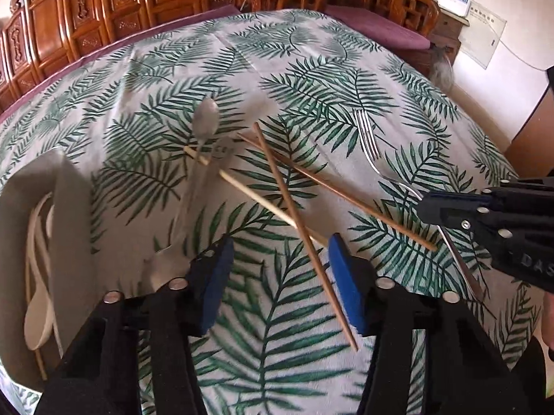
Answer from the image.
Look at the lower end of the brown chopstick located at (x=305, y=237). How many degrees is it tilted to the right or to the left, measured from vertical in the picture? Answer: 24 deg to the right
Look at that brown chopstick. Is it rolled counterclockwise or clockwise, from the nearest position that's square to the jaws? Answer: counterclockwise
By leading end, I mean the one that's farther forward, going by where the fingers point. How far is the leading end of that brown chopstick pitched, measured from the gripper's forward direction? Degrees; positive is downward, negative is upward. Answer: -42
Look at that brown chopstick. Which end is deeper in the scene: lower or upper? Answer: the upper end
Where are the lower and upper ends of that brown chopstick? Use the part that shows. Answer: (x=356, y=351) and (x=254, y=122)
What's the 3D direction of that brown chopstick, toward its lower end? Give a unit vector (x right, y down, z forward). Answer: (0.34, 0.84, -0.42)
